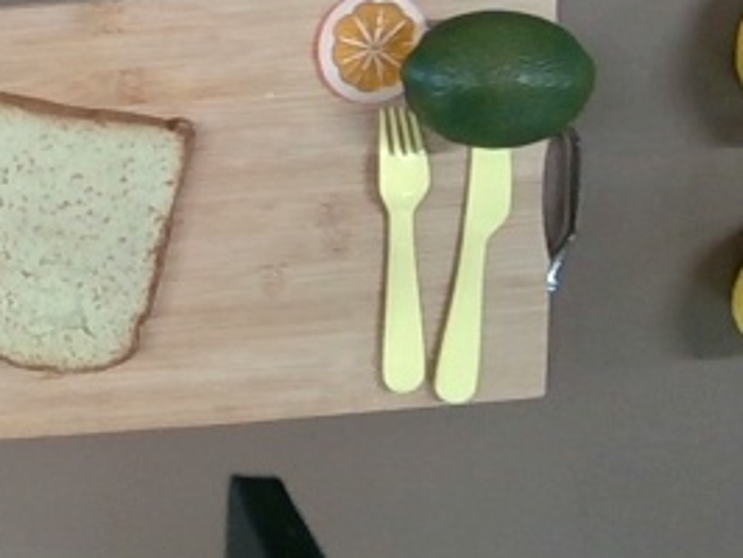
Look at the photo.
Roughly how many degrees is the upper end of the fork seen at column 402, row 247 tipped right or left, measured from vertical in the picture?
0°

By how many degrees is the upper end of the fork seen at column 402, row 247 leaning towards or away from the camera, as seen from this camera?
22° towards

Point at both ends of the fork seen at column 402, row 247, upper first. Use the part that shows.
column 401, row 107 and column 403, row 392

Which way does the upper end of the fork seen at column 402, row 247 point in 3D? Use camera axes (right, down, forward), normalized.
x=0.01, y=-0.92, z=-0.40

